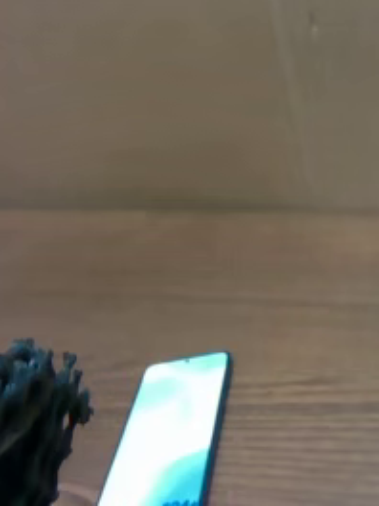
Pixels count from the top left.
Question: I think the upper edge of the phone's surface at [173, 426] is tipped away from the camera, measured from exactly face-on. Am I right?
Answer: Yes.

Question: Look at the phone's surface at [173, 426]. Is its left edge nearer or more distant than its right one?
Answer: More distant.

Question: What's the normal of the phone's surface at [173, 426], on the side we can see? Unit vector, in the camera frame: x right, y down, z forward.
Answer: [-0.31, -0.82, -0.49]

